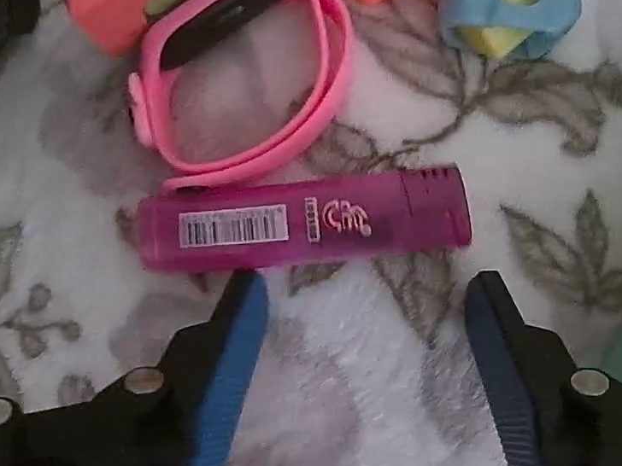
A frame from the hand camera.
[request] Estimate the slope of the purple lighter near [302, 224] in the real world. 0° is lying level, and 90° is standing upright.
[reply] 1°
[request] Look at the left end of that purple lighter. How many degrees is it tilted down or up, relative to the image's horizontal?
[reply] 6° down
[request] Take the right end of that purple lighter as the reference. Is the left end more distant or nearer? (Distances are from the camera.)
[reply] more distant
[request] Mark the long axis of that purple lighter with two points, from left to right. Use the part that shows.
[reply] [136, 238] and [468, 204]
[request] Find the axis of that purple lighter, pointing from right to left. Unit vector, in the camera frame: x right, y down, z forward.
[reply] [-0.99, 0.10, 0.11]
